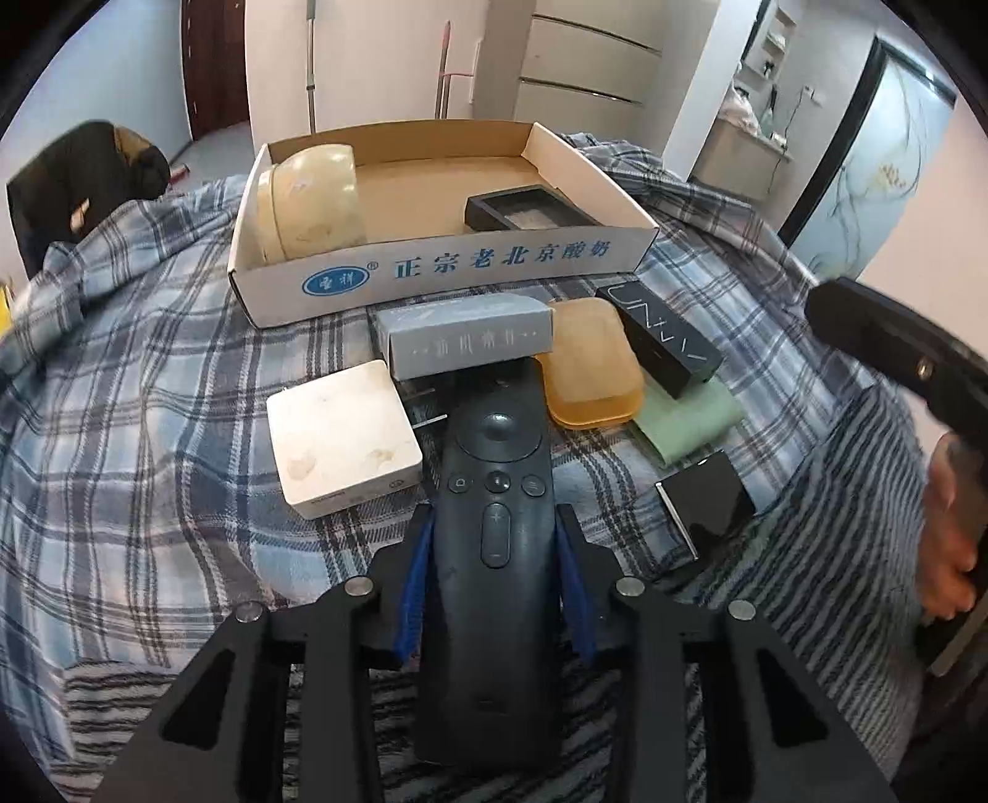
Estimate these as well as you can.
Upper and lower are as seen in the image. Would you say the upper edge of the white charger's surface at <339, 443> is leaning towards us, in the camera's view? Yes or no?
No.
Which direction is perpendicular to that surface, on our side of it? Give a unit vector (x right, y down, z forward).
(0.17, -0.51, -0.84)
